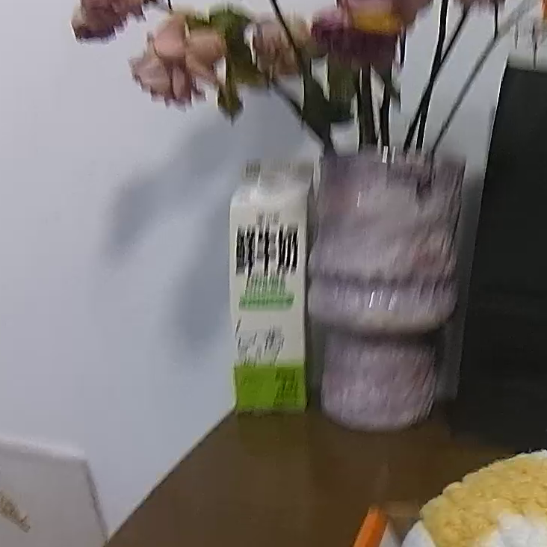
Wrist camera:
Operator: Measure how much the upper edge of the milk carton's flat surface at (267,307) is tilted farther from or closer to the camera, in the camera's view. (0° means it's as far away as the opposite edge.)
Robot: Closer by 12 degrees.
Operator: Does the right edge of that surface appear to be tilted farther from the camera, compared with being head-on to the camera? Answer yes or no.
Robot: No.
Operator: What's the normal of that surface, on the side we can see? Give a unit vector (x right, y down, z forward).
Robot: x=-0.19, y=0.15, z=-0.97
